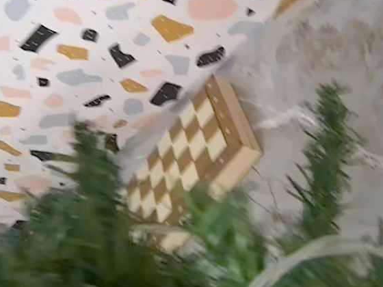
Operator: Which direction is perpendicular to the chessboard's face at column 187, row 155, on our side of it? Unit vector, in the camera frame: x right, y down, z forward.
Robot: (-0.78, -0.29, -0.55)
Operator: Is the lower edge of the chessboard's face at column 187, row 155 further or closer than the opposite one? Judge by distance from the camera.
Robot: closer
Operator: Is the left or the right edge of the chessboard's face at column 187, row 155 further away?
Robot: left
